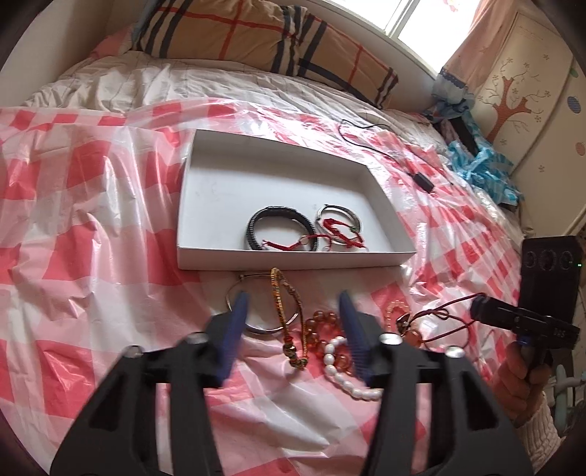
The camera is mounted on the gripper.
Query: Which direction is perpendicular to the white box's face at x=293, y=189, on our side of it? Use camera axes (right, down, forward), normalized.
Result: x=0.39, y=-0.56, z=-0.73
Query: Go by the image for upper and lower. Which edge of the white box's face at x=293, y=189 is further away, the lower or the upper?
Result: upper
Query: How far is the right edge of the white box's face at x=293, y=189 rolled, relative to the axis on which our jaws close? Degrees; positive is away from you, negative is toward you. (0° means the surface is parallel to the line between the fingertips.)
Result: 22
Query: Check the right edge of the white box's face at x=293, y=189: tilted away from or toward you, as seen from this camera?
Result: away
